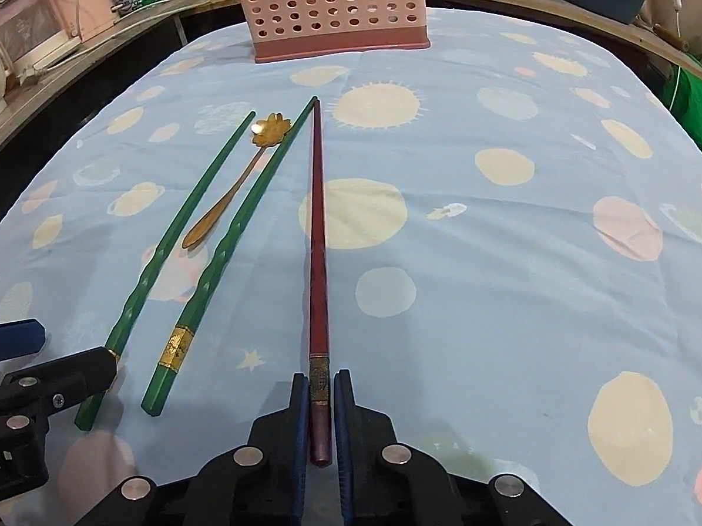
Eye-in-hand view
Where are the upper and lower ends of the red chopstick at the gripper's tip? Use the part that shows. <316, 99> and <320, 467>
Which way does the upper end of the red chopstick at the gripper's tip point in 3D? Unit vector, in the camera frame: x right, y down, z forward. x=-0.06, y=-0.77, z=0.64
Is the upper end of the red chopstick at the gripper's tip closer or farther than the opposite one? Farther
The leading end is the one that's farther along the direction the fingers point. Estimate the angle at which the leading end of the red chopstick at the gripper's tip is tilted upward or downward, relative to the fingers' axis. 41 degrees up
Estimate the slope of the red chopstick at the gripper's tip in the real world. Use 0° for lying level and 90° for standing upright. 1 degree
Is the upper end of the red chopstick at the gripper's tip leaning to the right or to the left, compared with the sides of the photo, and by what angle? 1 degree left
